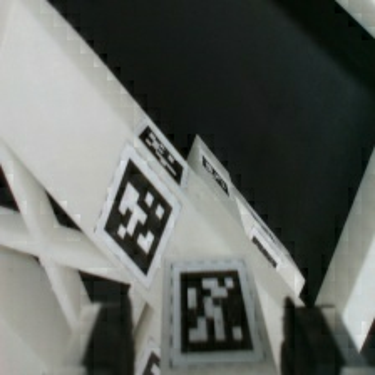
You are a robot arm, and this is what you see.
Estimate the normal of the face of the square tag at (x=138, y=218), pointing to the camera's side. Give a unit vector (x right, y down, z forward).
[-0.06, 0.22, -0.97]

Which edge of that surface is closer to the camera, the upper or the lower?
the upper edge

